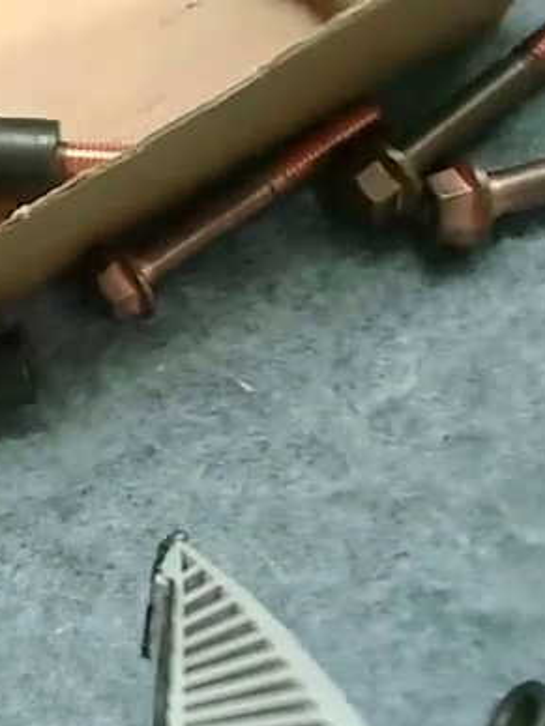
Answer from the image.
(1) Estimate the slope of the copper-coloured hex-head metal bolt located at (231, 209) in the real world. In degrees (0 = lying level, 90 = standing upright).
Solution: 6°
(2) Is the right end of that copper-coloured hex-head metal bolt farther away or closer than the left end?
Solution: farther away
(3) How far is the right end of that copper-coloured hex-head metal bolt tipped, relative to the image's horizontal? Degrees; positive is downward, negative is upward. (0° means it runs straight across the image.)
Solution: -35
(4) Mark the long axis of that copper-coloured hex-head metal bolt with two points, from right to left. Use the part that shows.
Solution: (376, 106) and (104, 299)
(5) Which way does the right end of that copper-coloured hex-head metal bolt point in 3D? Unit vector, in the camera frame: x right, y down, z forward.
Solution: (0.74, -0.56, 0.36)
